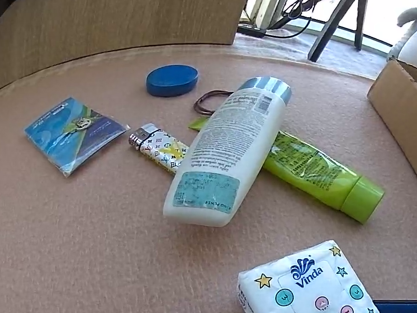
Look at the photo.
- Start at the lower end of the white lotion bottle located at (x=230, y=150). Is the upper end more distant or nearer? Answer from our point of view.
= more distant
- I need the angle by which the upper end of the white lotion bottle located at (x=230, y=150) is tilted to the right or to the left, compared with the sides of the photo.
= right by 29°
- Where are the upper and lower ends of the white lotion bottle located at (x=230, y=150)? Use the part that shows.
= (x=275, y=77) and (x=192, y=229)
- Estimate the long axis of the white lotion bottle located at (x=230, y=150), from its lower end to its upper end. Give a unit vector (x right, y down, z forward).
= x=0.36, y=-0.66, z=0.66
